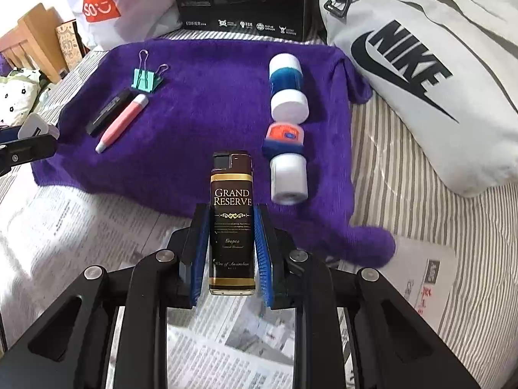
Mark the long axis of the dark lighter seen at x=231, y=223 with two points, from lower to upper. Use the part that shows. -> x=232, y=295 and x=230, y=150
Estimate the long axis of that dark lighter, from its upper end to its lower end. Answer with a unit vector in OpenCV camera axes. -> x=0.06, y=0.97, z=-0.25
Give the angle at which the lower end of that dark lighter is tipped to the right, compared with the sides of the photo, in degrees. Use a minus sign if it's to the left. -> 1
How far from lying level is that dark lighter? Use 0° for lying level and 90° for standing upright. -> 7°
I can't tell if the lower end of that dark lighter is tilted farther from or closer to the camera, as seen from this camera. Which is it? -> closer
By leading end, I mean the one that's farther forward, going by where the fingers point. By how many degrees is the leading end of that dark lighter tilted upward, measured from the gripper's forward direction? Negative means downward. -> 50
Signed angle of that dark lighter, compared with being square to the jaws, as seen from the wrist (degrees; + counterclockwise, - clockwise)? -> 1
